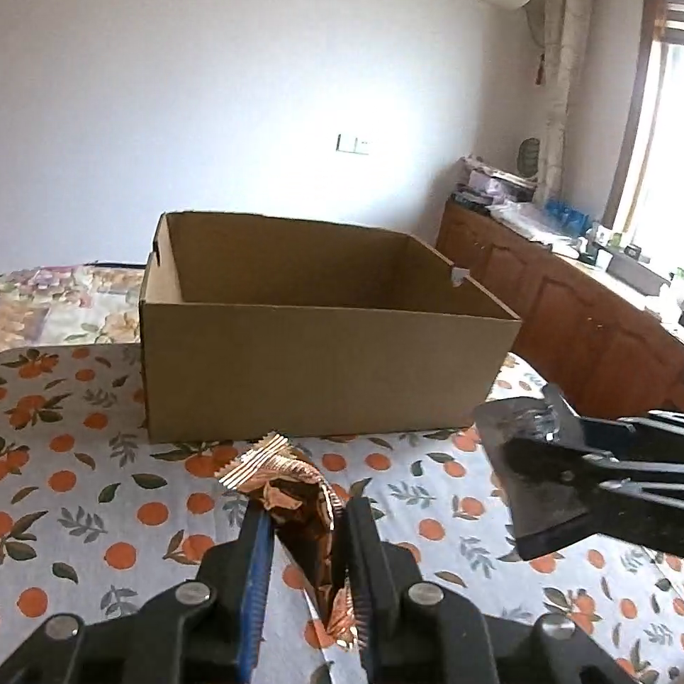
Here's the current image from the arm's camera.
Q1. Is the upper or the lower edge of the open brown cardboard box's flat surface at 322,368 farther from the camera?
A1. lower

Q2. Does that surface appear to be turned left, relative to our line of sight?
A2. no

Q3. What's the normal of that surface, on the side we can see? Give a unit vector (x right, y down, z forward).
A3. (0.30, 0.56, -0.78)

